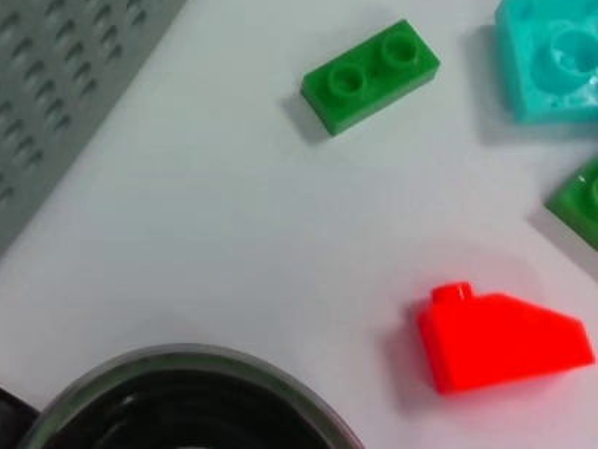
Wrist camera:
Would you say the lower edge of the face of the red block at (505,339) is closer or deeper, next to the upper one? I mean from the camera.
Closer
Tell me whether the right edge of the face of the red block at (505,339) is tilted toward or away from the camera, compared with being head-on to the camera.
Away
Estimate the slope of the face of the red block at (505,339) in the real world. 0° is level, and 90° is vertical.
3 degrees
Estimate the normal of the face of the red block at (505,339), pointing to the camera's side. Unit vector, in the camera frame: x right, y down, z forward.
x=0.09, y=-0.25, z=-0.96
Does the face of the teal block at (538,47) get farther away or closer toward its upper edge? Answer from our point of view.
Farther away
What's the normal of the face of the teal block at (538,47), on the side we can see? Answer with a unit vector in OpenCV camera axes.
x=0.03, y=-0.20, z=-0.98
